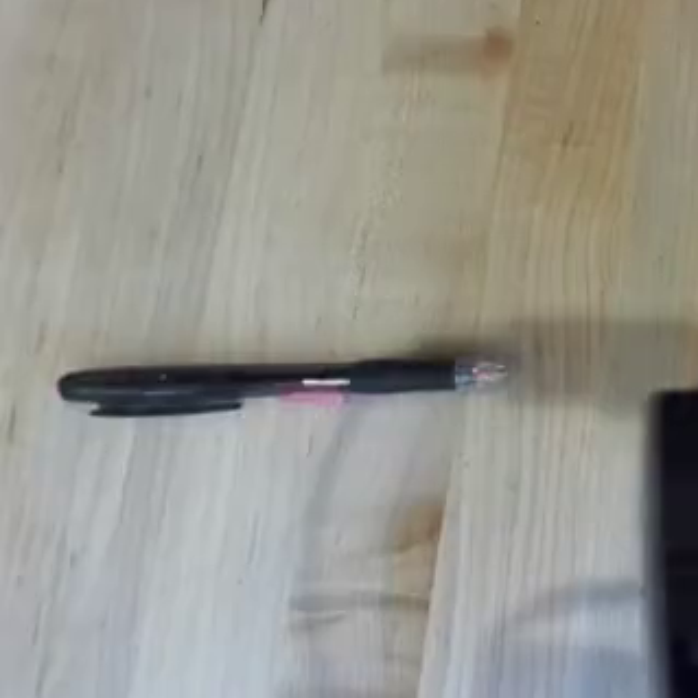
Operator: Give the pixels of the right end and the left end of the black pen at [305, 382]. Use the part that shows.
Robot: [504, 367] and [58, 399]
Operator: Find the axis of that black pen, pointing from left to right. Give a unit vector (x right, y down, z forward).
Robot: x=0.93, y=-0.06, z=-0.36
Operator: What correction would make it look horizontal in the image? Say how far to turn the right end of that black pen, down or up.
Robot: turn it 4 deg down
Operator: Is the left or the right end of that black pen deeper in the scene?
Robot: left
